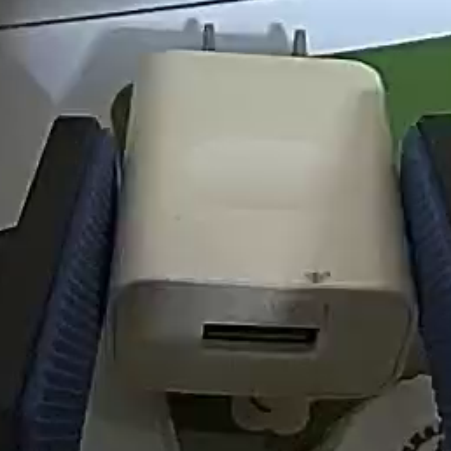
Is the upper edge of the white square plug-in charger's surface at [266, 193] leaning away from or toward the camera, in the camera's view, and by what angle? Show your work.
Normal (right, down, forward): [0.08, -0.50, -0.86]
Result: away from the camera by 32°
